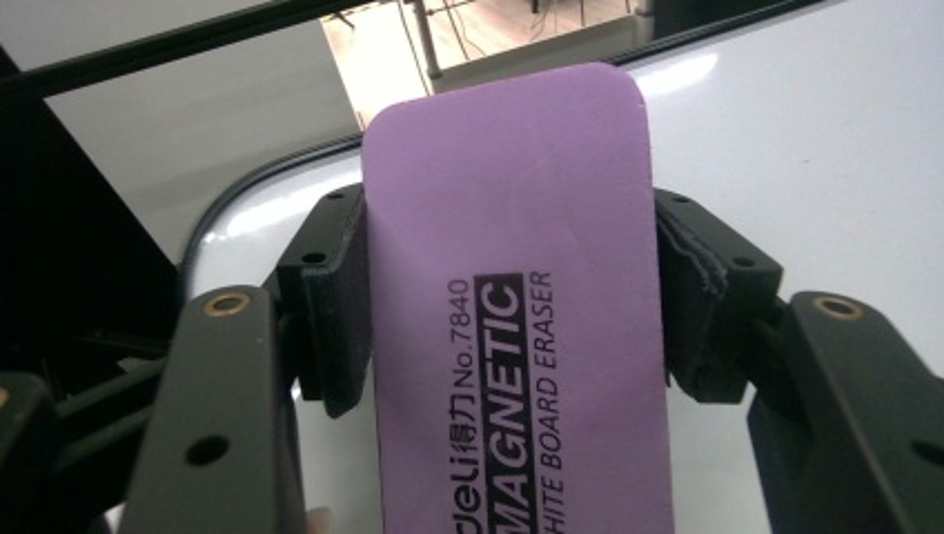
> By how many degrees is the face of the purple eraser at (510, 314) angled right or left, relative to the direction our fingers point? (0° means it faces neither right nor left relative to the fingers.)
11 degrees left
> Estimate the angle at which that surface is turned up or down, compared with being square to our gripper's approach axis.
18 degrees up
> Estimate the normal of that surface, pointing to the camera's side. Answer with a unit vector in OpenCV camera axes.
[-0.19, -0.02, -0.98]
